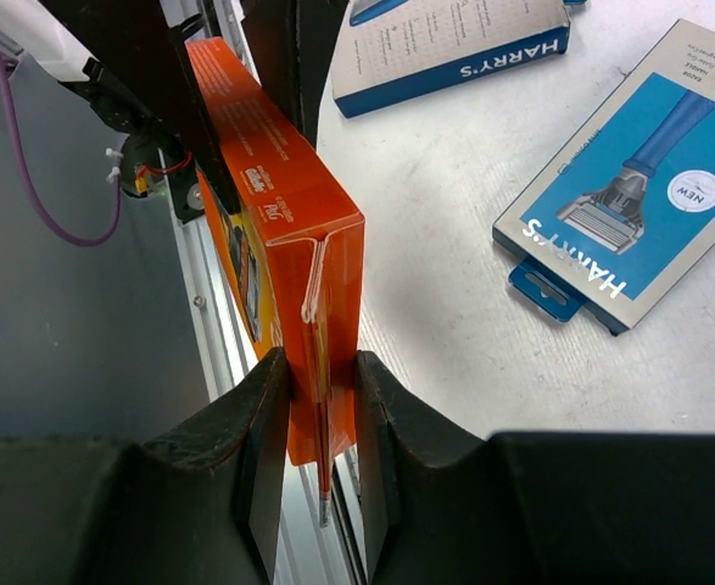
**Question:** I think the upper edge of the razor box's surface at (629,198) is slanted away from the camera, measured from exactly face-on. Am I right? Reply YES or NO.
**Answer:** YES

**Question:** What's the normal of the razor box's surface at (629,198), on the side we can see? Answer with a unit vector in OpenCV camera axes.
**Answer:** x=-0.29, y=-0.18, z=-0.94

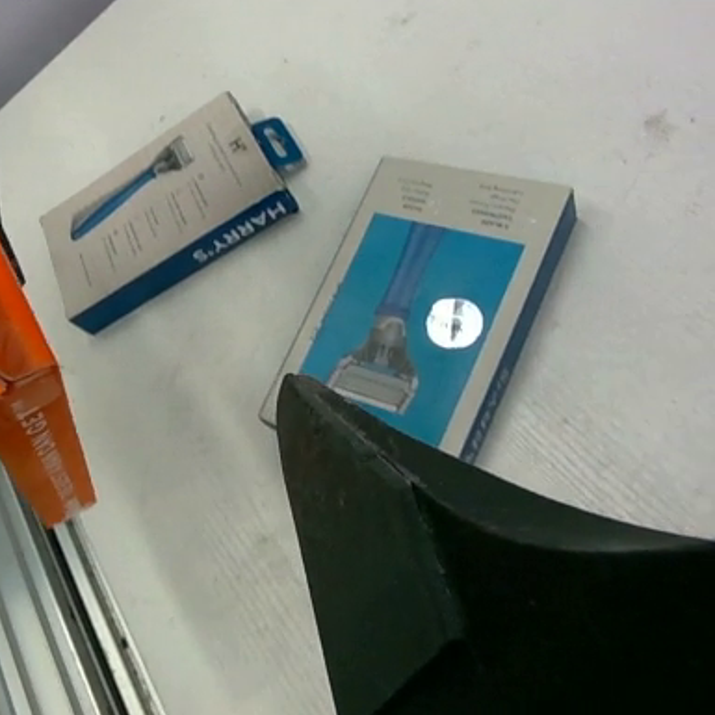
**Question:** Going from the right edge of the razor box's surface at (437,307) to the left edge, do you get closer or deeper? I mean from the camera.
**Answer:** deeper

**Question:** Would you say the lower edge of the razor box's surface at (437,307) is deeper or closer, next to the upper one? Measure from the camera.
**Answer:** closer

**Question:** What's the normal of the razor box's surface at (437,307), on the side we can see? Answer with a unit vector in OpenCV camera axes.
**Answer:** x=-0.26, y=-0.33, z=-0.91

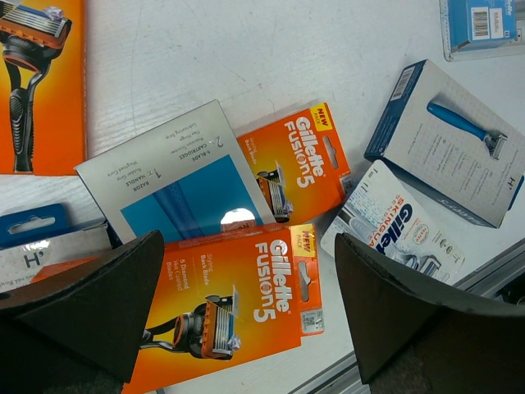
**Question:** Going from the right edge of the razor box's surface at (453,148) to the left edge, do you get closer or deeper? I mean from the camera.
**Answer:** closer

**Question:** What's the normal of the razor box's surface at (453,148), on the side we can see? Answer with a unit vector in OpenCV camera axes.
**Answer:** x=0.29, y=0.10, z=-0.95

